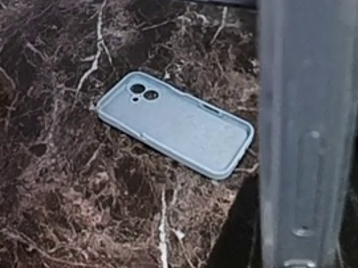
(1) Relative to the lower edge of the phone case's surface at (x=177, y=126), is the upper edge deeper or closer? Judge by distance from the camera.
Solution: Deeper
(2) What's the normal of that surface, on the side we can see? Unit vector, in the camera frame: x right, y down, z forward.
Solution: x=0.04, y=-0.65, z=-0.75
